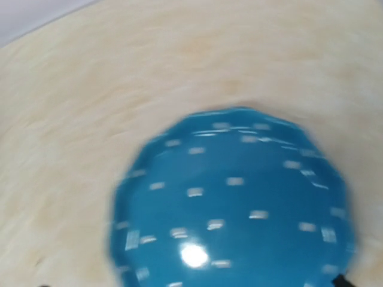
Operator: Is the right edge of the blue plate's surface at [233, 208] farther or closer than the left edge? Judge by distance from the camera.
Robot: closer
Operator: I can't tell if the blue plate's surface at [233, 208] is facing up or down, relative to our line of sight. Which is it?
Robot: up
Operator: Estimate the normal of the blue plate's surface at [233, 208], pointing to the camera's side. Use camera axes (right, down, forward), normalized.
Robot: (-0.33, -0.39, -0.86)
